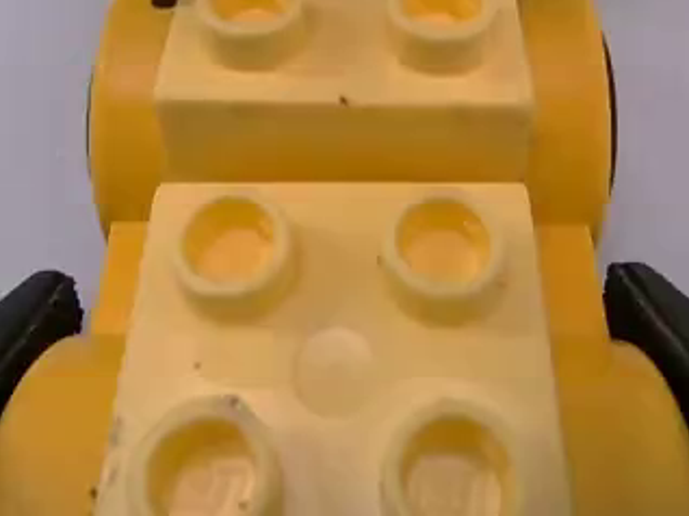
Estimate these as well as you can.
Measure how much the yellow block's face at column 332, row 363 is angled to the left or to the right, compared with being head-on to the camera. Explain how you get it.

Normal (right, down, forward): (-0.01, -0.46, -0.89)
Result: 2° to the left

